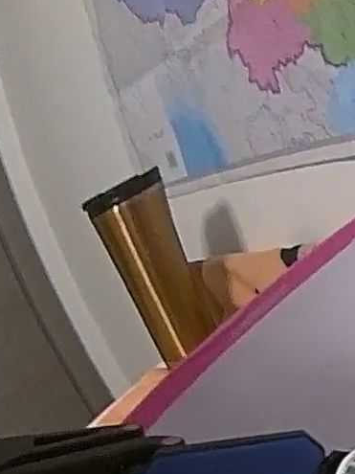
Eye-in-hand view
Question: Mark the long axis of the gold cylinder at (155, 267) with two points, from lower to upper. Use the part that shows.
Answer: (195, 351) and (121, 181)

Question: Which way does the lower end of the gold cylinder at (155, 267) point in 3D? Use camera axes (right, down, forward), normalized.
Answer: (0.41, 0.89, 0.22)

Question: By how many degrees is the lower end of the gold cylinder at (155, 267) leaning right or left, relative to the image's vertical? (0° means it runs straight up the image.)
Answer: right by 24 degrees

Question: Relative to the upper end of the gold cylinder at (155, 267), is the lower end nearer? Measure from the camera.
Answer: no

